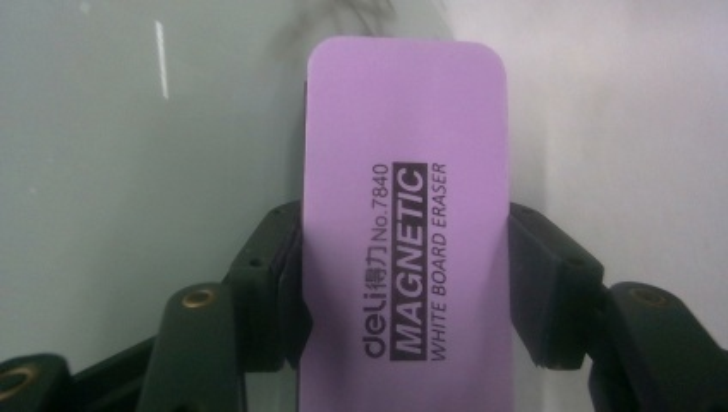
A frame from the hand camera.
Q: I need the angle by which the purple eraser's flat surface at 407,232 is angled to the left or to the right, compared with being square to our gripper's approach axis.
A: 2° right.
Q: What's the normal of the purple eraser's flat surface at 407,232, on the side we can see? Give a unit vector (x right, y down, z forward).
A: [0.04, -0.12, -0.99]
